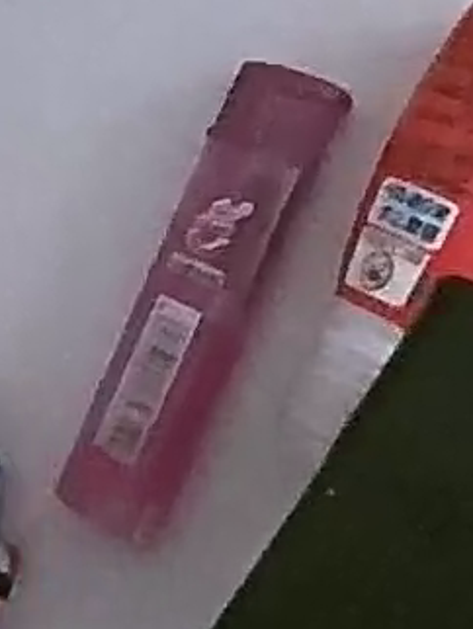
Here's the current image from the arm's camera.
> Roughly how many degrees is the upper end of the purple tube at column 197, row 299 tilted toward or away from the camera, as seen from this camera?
0 degrees.
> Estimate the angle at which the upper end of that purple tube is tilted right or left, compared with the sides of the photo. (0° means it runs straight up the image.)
Right by 22 degrees.
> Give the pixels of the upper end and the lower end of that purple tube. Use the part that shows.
column 291, row 66 and column 105, row 533
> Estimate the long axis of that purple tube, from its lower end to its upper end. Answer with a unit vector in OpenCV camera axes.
(0.37, -0.93, 0.01)
